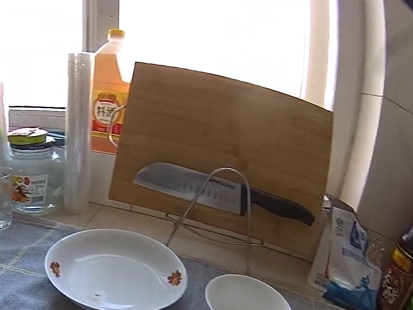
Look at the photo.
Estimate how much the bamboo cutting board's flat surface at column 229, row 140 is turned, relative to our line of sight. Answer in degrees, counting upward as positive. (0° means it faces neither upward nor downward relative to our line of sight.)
14
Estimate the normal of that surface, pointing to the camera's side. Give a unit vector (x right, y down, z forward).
(0.03, -0.20, -0.98)
